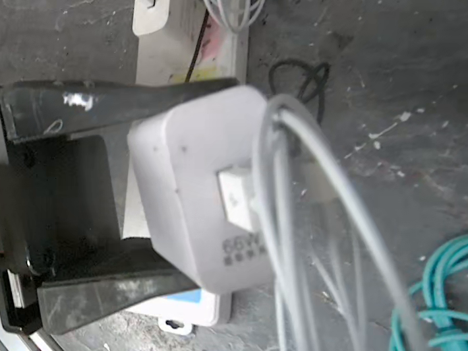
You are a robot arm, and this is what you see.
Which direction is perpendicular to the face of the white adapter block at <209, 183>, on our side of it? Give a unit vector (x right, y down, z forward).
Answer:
[0.44, 0.02, -0.90]
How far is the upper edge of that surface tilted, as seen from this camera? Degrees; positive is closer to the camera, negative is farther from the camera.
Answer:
2
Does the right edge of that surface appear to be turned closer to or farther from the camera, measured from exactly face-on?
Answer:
Farther
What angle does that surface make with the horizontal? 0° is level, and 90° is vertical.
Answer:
44°
